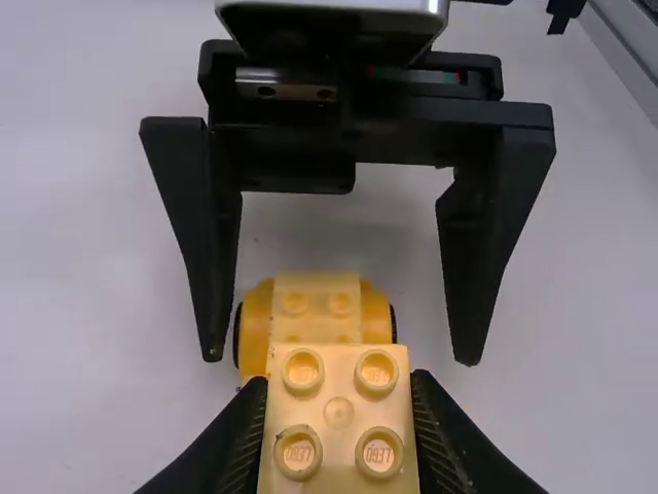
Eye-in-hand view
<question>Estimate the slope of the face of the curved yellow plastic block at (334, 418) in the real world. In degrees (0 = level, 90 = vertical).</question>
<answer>9°</answer>
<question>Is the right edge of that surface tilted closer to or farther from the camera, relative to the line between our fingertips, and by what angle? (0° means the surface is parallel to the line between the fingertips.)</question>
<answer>1° farther from the camera</answer>
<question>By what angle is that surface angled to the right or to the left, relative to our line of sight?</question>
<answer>0°</answer>
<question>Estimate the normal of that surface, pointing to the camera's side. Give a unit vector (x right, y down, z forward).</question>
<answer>(-0.01, -0.47, -0.88)</answer>
